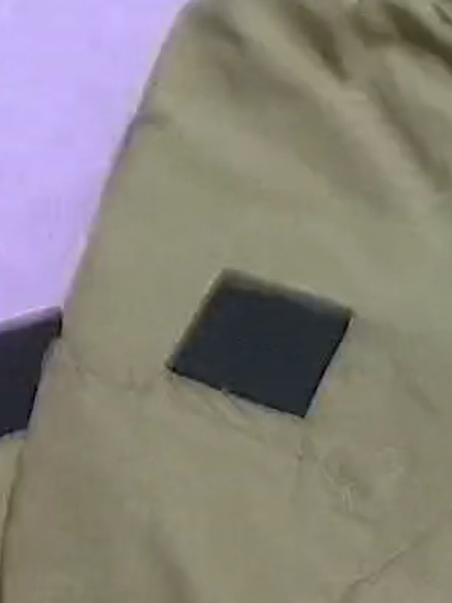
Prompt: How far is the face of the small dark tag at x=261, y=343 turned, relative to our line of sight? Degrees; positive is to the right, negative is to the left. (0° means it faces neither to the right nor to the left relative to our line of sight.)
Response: 5

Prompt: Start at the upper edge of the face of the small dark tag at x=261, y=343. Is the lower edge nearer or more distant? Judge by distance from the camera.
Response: nearer

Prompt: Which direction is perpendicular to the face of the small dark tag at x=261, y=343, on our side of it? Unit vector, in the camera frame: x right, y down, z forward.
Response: [0.04, -0.71, -0.71]

